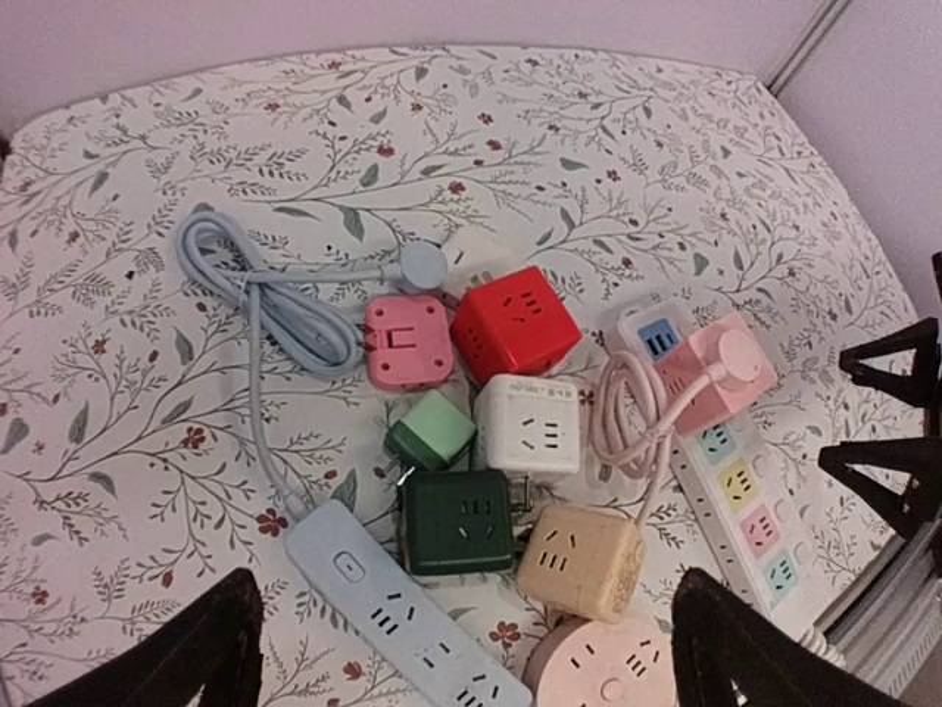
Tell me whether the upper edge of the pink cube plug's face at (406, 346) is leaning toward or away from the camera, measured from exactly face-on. away
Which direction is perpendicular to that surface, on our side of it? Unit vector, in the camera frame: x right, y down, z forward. (0.21, -0.39, -0.90)
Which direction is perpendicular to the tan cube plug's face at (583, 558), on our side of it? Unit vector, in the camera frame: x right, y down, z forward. (-0.46, -0.61, -0.65)
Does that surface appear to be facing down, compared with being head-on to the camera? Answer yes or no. no
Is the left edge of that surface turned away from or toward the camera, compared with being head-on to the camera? away
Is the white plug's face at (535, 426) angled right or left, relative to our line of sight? right
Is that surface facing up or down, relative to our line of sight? up
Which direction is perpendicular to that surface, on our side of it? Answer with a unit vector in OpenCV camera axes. (0.23, -0.37, -0.90)
